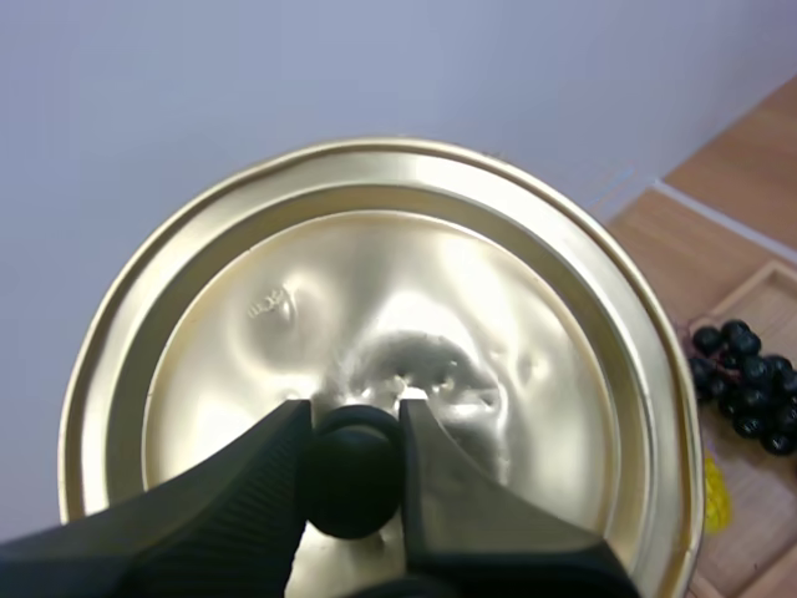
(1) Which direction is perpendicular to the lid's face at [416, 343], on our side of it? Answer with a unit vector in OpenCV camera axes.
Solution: (-0.11, -0.08, -0.99)
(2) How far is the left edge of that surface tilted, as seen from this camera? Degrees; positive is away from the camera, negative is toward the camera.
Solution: 4
